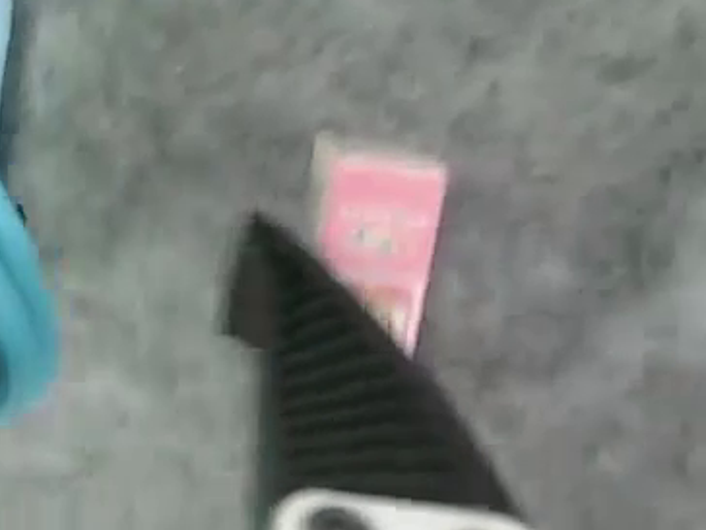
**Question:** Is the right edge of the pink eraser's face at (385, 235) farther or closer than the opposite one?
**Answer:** farther

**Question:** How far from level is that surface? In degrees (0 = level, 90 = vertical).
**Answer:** 5 degrees

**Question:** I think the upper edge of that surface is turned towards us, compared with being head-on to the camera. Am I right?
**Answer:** yes

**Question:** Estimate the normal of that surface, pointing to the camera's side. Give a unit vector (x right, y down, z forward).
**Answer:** (0.14, 0.37, -0.92)

